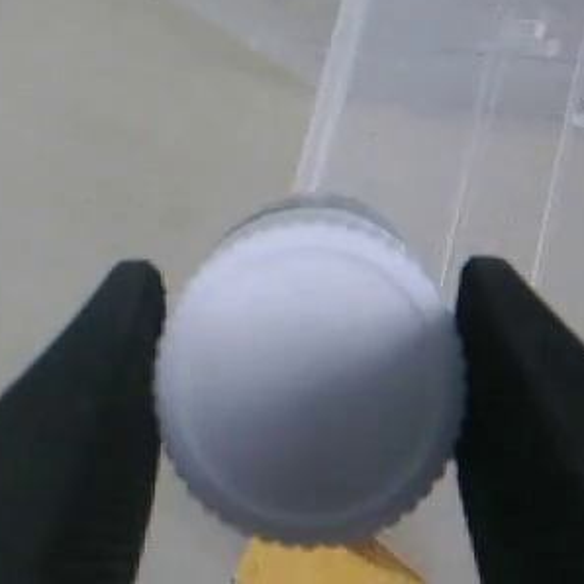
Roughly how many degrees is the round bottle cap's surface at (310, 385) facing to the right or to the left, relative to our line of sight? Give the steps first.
Normal (right, down, forward): x=-0.02, y=0.29, z=-0.96
Result: 0°
